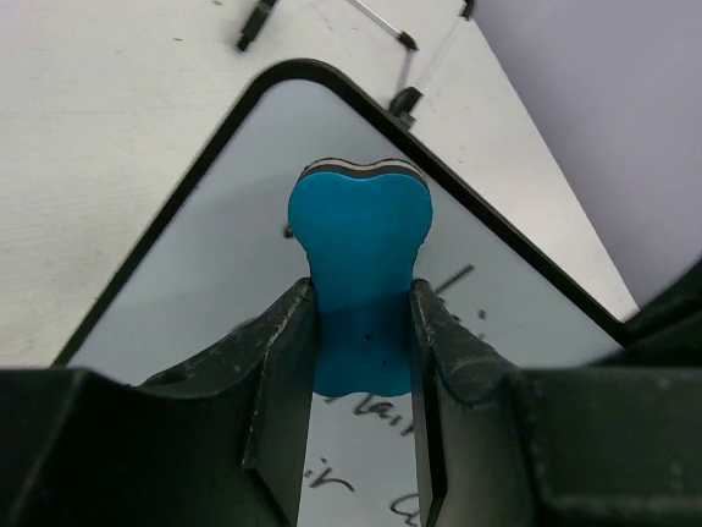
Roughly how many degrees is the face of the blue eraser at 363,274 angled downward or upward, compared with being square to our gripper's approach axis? 29 deg up
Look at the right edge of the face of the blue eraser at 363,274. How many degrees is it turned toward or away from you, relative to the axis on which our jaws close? 0 deg
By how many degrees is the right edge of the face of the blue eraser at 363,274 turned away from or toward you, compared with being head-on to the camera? 3 deg toward
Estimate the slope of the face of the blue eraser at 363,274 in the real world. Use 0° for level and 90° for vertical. 59 deg
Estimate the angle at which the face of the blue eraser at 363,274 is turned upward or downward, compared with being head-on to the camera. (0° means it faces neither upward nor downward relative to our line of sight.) 26 deg down
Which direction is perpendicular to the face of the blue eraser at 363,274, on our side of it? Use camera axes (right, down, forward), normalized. (-0.07, 0.42, -0.90)
